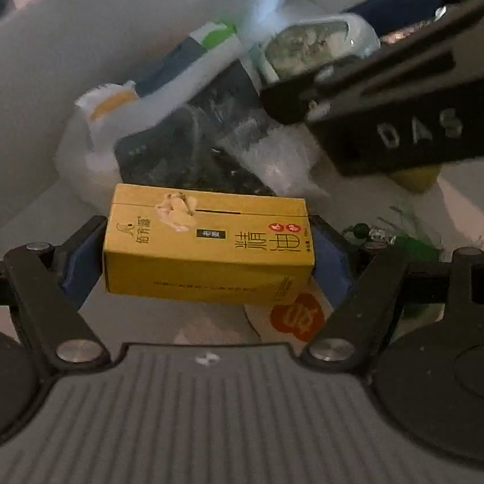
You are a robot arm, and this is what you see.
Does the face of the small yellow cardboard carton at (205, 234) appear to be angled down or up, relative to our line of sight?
Up
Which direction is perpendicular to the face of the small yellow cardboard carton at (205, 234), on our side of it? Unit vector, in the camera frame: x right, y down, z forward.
[0.15, -0.54, -0.83]
